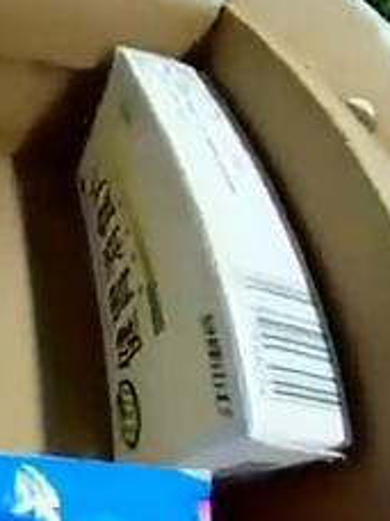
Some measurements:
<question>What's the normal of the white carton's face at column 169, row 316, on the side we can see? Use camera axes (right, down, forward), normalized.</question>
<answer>[-0.84, -0.15, -0.52]</answer>
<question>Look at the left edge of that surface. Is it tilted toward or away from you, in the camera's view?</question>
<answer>away</answer>
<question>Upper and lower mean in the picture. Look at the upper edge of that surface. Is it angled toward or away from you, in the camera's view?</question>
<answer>away</answer>
